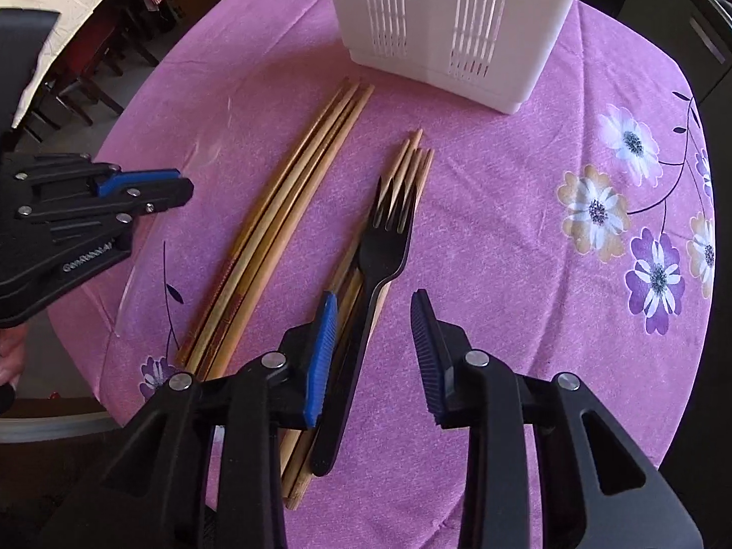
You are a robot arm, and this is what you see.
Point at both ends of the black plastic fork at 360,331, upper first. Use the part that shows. 401,184 and 316,475
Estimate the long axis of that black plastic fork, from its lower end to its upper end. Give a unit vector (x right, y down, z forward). [0.27, -0.95, 0.12]
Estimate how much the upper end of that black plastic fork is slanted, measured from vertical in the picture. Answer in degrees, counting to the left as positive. -16
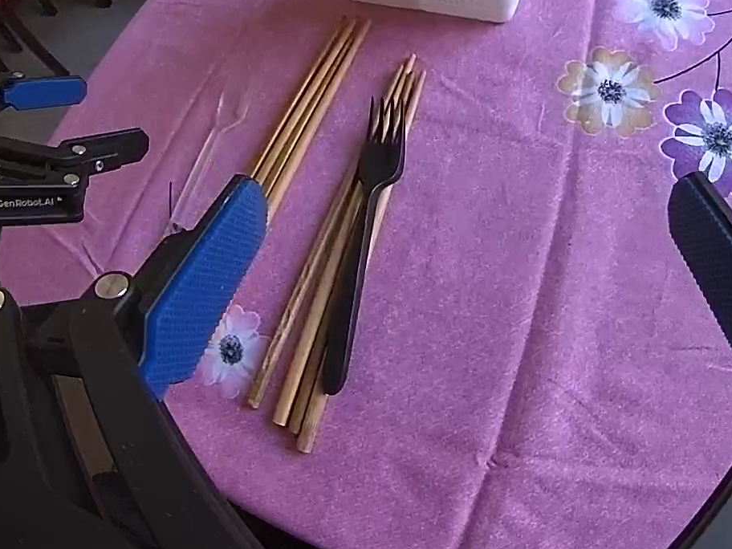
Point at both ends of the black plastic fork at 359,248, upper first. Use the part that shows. 394,101 and 328,394
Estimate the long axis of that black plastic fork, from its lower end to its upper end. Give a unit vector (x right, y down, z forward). [0.21, -0.96, 0.19]
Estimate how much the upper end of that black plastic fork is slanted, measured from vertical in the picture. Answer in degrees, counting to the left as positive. -13
